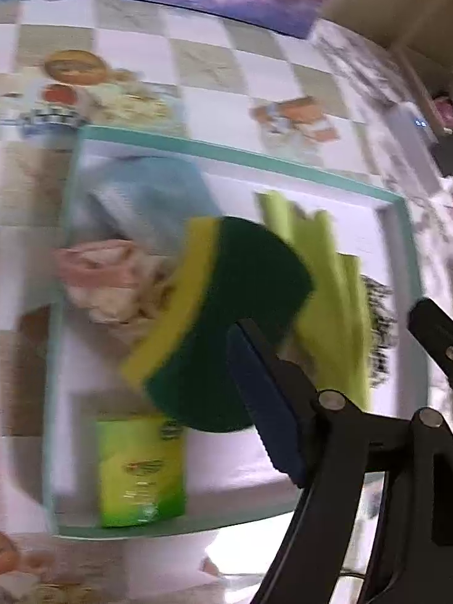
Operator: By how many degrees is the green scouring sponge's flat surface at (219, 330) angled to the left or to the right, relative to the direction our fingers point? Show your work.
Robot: Normal (right, down, forward): [0.57, 0.15, -0.81]
Fingers: [-0.30, -0.45, 0.84]
Result: Right by 17 degrees.
